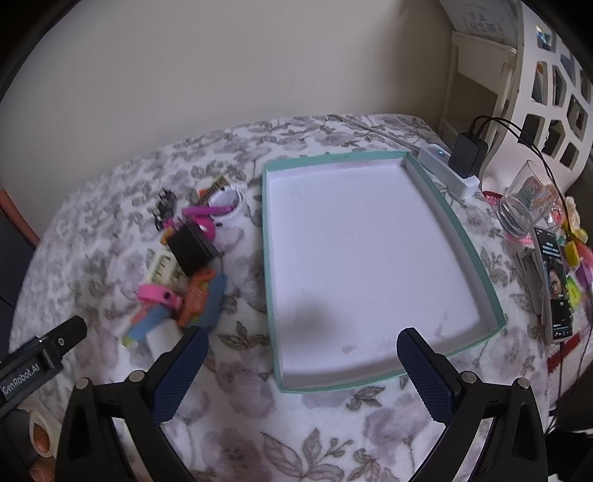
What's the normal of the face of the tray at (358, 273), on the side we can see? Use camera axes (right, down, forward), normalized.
x=-0.11, y=-0.60, z=-0.80

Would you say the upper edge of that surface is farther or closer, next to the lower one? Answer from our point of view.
farther

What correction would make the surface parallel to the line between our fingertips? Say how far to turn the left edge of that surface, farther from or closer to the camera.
turn it 6 degrees closer to the camera

